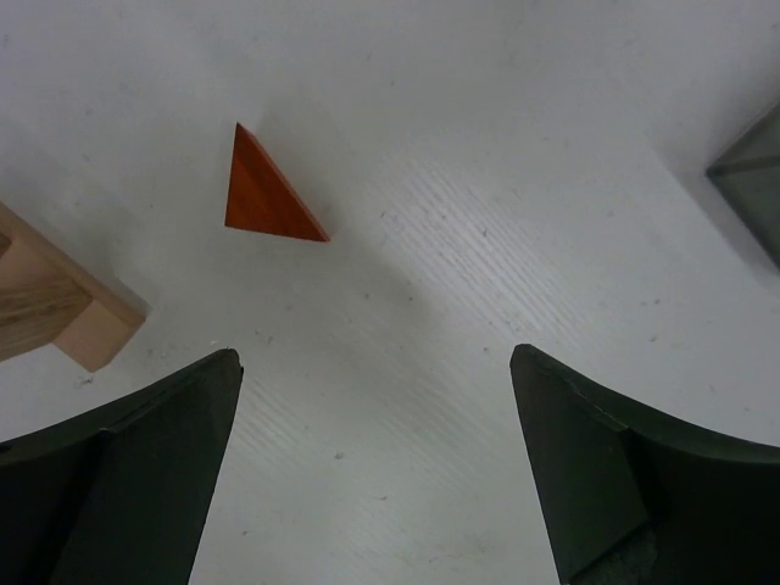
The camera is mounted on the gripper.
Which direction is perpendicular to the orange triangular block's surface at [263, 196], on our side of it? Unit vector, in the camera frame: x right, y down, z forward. (0.06, 0.13, -0.99)
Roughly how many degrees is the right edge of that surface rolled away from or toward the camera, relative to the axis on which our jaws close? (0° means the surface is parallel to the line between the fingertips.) 4 deg away
